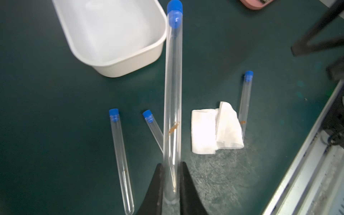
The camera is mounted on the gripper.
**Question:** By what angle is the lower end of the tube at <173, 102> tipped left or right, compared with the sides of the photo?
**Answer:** left by 1 degree

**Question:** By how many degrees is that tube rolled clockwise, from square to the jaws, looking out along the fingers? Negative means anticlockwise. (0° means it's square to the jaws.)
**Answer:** 2

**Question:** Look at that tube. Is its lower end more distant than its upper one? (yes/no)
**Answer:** no

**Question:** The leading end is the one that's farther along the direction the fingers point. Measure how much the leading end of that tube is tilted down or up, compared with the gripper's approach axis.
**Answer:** up by 55 degrees

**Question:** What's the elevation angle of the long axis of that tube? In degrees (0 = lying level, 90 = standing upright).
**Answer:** 8 degrees

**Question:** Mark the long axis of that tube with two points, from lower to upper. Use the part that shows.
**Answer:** <171, 204> and <175, 0>

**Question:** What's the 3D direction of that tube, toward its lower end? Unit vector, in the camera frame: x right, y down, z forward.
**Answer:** [-0.02, 0.99, -0.11]

